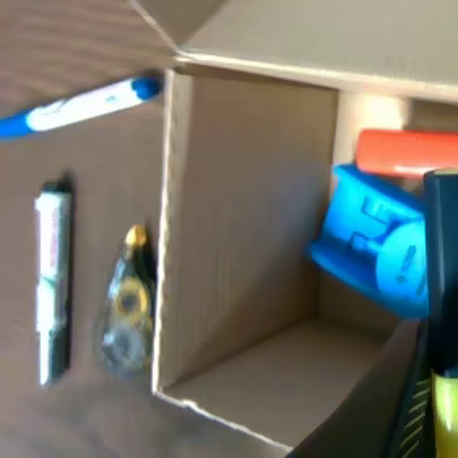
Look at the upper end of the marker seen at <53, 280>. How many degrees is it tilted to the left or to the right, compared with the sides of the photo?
0 deg

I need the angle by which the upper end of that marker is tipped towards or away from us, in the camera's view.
towards us by 19 deg

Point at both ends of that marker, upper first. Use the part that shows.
<53, 181> and <52, 384>

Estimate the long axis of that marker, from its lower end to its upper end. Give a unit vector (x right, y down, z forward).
(0.01, -0.96, -0.26)

